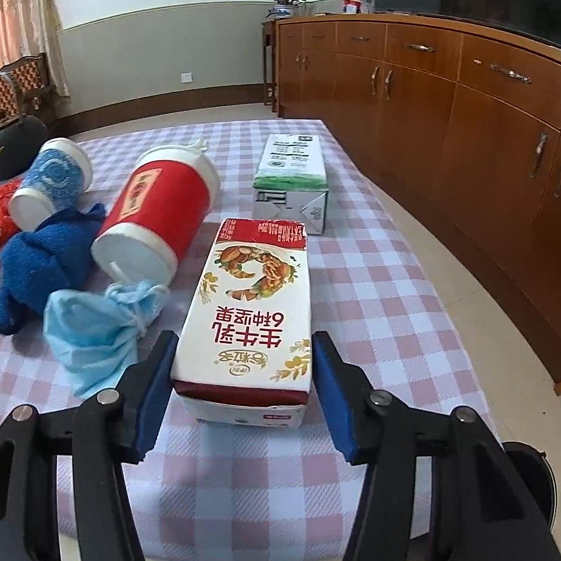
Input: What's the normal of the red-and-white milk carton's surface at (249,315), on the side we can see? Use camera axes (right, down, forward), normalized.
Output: (0.04, -0.73, -0.68)
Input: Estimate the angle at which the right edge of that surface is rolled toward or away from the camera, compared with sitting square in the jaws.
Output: Toward by 3°
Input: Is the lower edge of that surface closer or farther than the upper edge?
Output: Closer
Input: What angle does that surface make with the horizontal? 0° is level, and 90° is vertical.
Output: 2°
